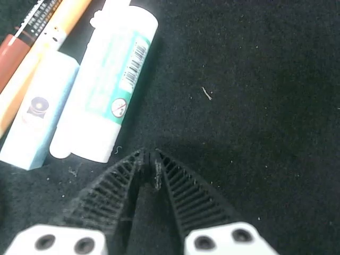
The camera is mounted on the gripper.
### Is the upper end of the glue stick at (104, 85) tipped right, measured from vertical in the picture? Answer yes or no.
yes

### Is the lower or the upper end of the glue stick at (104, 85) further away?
upper

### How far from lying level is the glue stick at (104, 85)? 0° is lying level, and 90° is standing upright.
0 degrees

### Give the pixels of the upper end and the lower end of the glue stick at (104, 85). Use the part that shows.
(135, 4) and (73, 162)

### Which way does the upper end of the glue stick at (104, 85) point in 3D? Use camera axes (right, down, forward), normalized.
(0.34, -0.94, 0.08)

